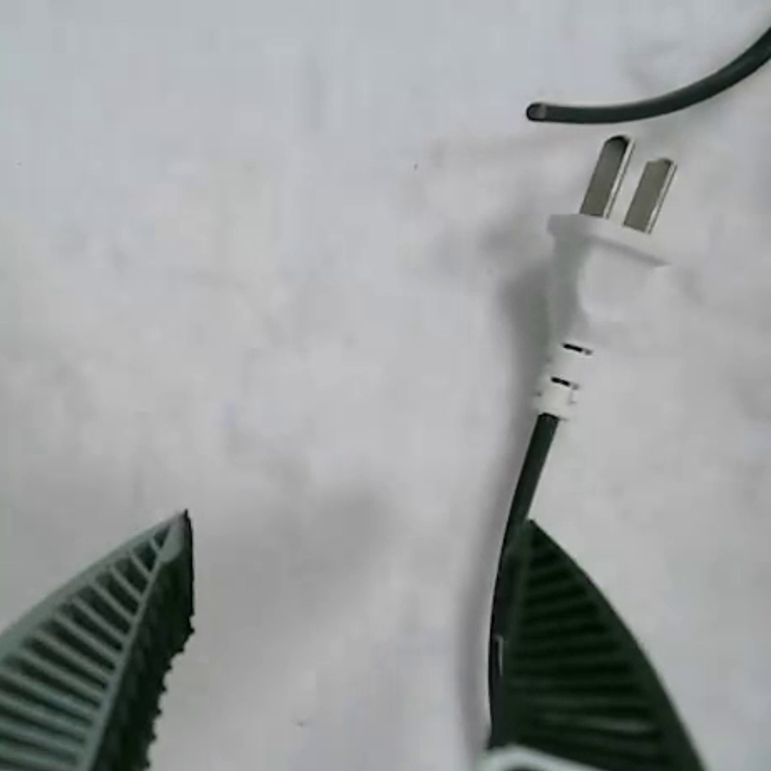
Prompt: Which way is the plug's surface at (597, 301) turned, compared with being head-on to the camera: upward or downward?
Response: upward

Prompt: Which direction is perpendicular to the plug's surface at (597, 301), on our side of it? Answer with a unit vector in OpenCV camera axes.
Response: [-0.01, -0.17, -0.98]

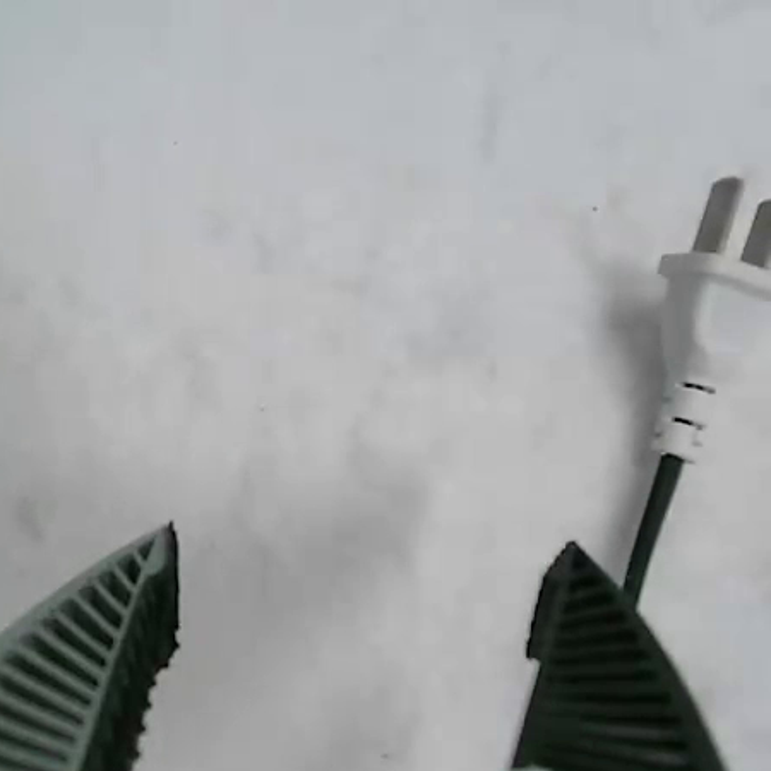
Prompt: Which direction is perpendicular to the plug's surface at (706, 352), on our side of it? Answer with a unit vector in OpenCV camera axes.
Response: [0.00, -0.30, -0.96]

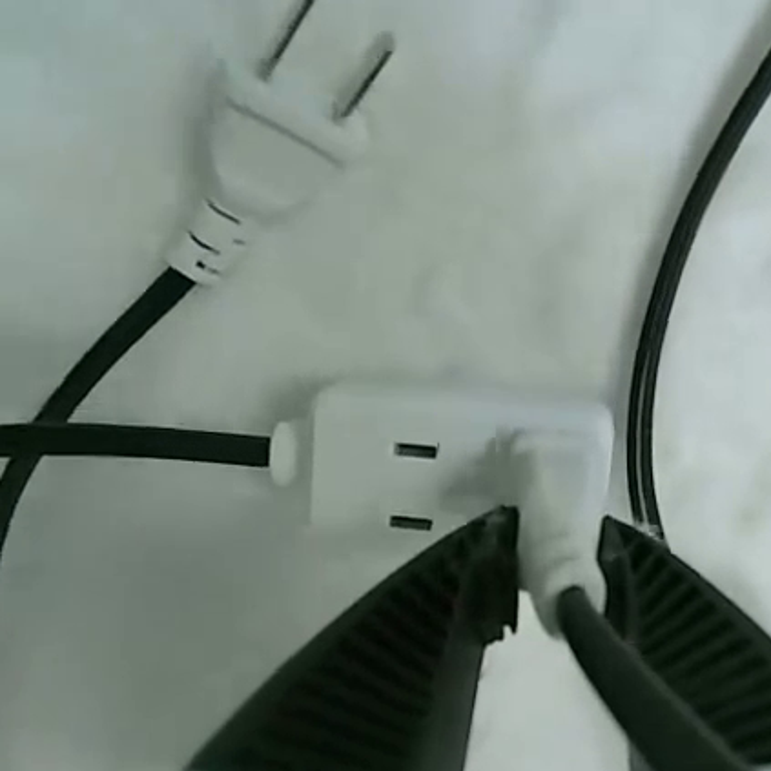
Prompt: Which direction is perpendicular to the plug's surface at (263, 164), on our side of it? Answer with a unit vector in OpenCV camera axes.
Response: [-0.24, 0.16, -0.96]

